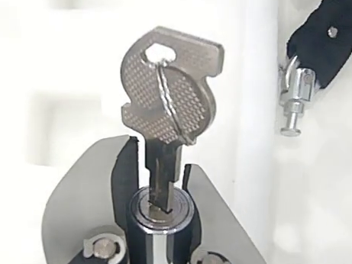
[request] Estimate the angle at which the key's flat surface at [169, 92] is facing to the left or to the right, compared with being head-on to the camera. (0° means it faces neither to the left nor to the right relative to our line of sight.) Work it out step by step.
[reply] Normal (right, down, forward): [-0.16, 0.23, -0.96]
Result: To the left by 10 deg
